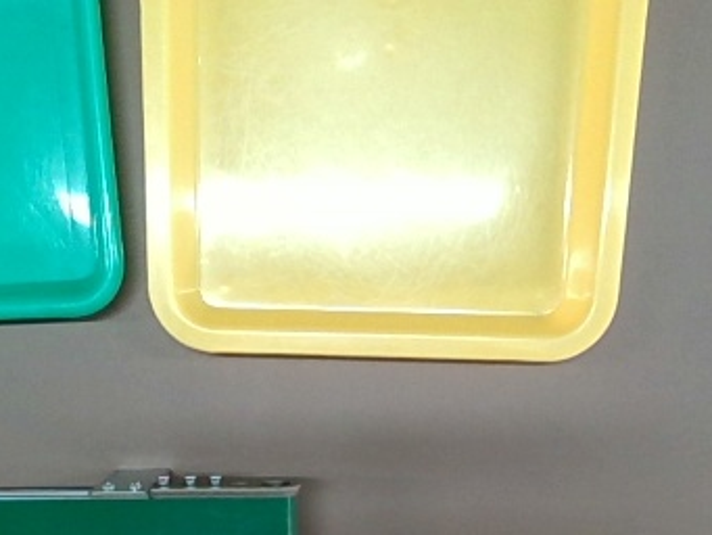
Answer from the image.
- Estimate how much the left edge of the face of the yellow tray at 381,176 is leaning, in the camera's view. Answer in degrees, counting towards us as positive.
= 2
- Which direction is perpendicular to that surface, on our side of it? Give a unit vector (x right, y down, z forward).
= (0.01, -0.04, -1.00)
